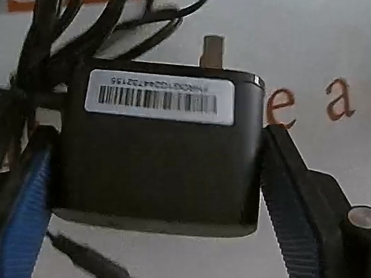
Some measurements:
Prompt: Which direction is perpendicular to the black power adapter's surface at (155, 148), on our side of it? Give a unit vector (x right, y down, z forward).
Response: x=0.05, y=-0.01, z=-1.00

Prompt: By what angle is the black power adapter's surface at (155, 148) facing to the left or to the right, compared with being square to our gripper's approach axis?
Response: Left by 2°.

